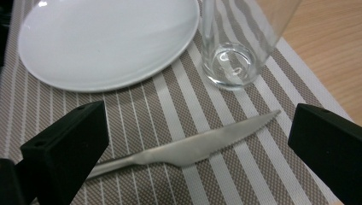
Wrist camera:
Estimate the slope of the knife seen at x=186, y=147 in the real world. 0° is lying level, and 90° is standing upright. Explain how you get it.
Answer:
Ends: right x=283, y=119; left x=86, y=175
Axis, left to right (right, down, forward): [0.96, -0.25, 0.07]
Up: [-0.05, -0.45, -0.89]
Result: 0°.
